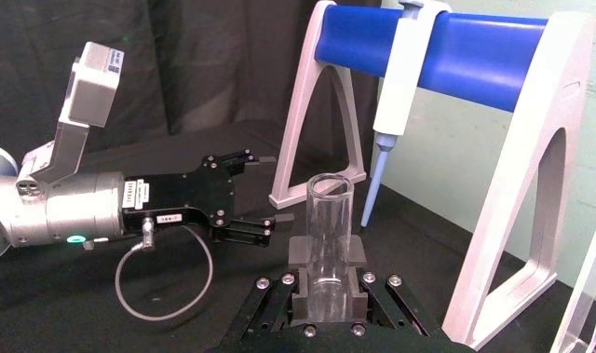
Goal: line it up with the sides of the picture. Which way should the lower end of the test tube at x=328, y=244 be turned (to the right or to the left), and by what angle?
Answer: turn it 1° right
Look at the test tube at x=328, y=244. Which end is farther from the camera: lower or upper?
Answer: lower
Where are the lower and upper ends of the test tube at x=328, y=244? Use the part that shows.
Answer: x=327, y=322 and x=329, y=173
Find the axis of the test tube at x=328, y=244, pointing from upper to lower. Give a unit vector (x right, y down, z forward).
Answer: x=0.01, y=0.93, z=0.37
